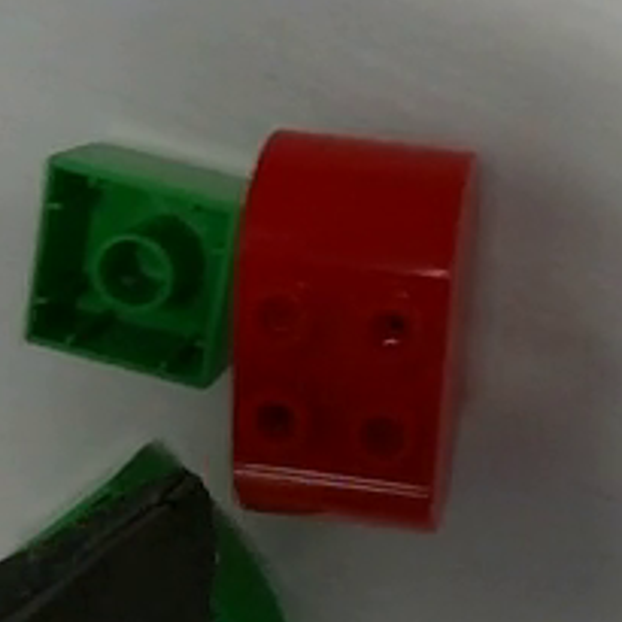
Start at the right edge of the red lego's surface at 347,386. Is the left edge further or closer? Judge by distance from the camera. further
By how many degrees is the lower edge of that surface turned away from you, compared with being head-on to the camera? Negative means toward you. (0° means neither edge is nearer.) 17
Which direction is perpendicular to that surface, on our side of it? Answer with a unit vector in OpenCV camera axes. (-0.20, 0.23, -0.95)
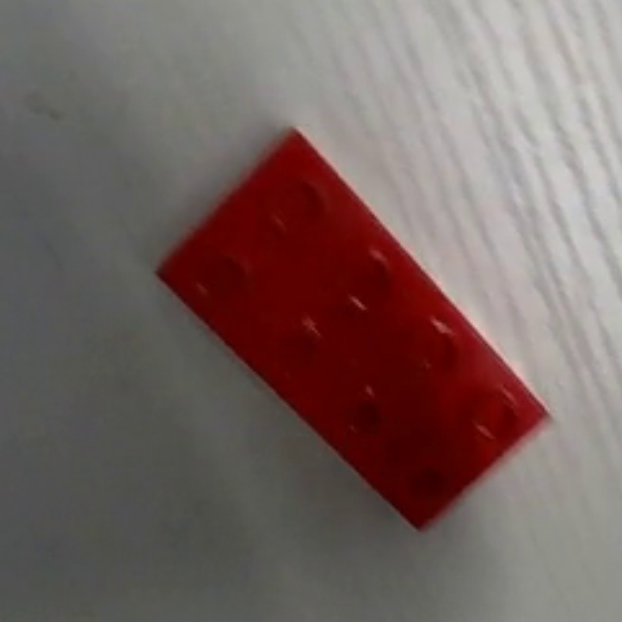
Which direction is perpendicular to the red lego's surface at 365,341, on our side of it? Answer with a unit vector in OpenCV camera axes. (0.06, 0.22, -0.97)
